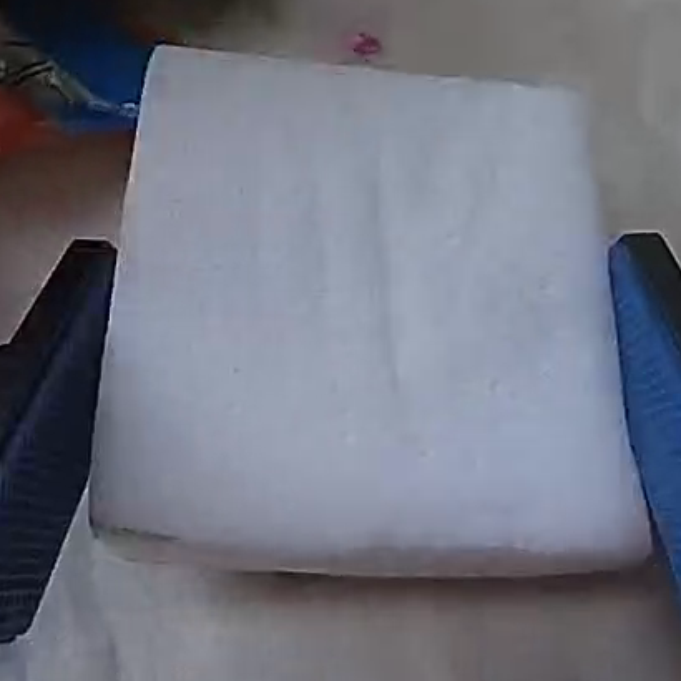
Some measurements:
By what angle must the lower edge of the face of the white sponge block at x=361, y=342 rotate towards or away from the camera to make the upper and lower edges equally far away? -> turn it away from the camera by 17°
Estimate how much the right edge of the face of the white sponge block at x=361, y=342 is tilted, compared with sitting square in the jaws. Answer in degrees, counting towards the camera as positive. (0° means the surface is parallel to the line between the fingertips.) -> -6
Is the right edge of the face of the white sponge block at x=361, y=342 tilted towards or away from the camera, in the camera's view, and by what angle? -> away by 7°
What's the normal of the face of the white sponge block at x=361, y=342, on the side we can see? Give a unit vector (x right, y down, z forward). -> [0.10, -0.29, -0.95]
